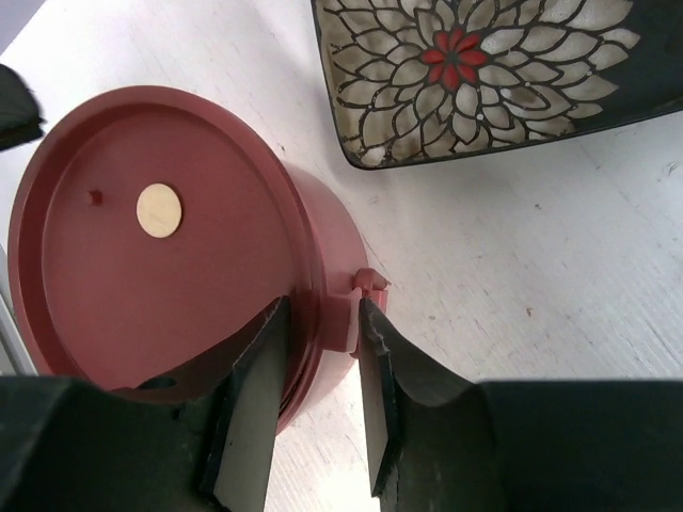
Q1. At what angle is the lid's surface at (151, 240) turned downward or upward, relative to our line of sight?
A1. 4 degrees downward.

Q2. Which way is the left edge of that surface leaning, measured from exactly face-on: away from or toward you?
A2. Away from me.

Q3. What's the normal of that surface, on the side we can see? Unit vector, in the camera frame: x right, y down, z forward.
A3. (-0.32, 0.08, -0.95)

